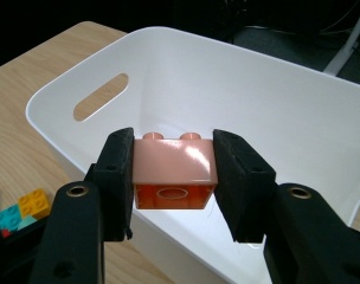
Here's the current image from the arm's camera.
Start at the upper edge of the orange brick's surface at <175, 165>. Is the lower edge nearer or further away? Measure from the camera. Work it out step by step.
Normal (right, down, forward): (0.10, -0.47, -0.87)
Result: Nearer.
